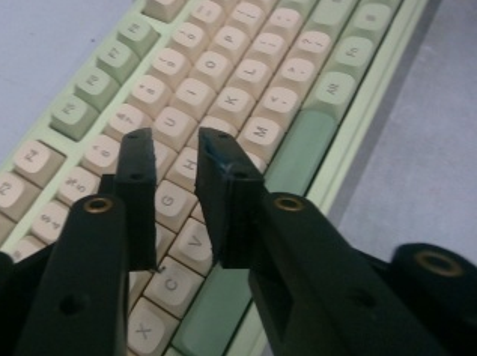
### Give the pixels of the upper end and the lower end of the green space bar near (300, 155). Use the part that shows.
(323, 112) and (278, 195)

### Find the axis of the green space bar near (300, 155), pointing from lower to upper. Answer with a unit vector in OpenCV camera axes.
x=0.46, y=-0.81, z=0.36

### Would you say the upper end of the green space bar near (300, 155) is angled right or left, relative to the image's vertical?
Right.

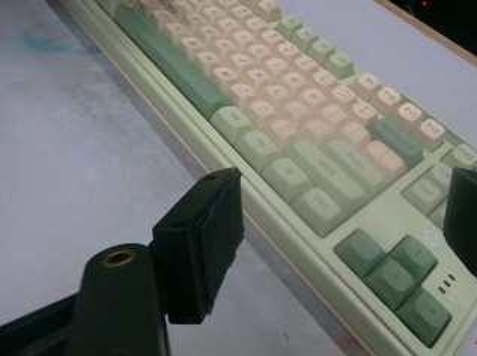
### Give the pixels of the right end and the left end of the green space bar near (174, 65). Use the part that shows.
(221, 111) and (117, 8)

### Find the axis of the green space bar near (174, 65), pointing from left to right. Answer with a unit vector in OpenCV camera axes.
x=0.59, y=0.65, z=-0.49

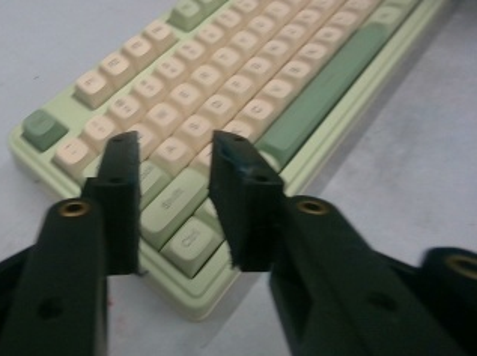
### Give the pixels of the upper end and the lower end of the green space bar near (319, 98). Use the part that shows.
(382, 26) and (269, 157)

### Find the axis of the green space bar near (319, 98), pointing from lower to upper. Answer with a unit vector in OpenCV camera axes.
x=0.57, y=-0.67, z=0.47

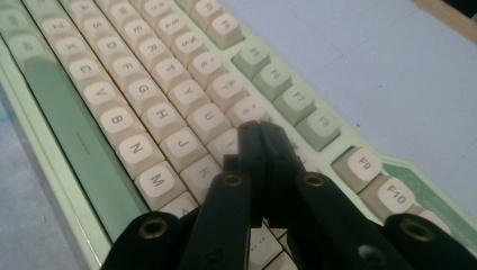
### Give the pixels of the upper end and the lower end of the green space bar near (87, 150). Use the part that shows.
(35, 60) and (131, 229)

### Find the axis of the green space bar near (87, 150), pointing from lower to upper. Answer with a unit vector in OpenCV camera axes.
x=-0.62, y=-0.73, z=0.30

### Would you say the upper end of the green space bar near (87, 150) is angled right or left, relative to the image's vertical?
Left.

